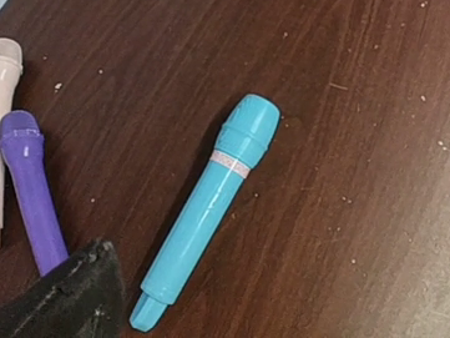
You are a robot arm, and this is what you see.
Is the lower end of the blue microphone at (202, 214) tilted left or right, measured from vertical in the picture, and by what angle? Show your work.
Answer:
Ends: lower (138, 330); upper (266, 99)
Result: left by 29 deg
